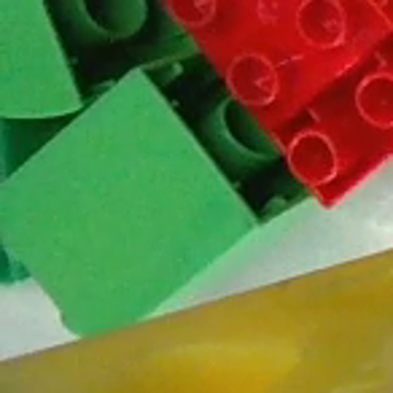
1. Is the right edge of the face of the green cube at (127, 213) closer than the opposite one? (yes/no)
Yes.
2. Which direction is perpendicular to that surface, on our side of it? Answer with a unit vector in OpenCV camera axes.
(-0.61, 0.31, -0.73)
